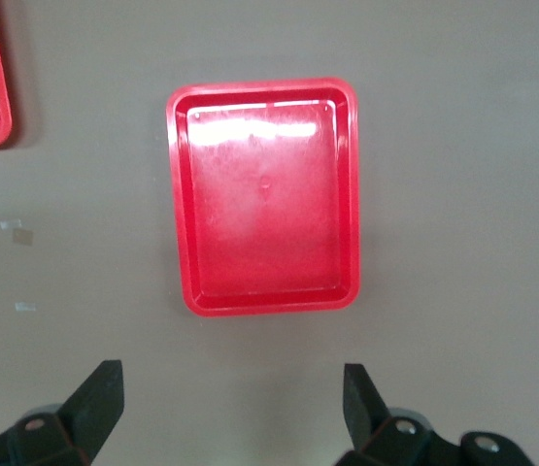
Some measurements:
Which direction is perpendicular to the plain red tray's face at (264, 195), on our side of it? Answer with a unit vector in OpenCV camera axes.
(0.03, 0.16, -0.99)
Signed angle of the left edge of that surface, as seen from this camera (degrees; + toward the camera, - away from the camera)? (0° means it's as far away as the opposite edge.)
1
